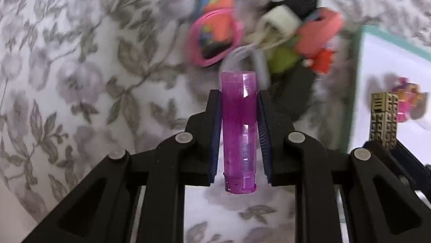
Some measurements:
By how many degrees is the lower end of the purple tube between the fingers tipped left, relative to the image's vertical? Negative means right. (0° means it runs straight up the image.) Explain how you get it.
Ends: lower column 238, row 194; upper column 241, row 70
Result: 2
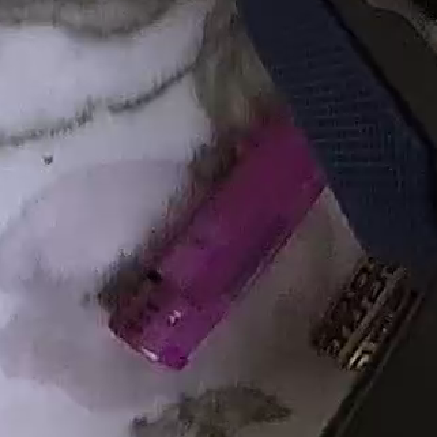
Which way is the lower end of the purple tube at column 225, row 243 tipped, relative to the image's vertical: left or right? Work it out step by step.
Ends: lower column 136, row 351; upper column 306, row 129
Result: Left
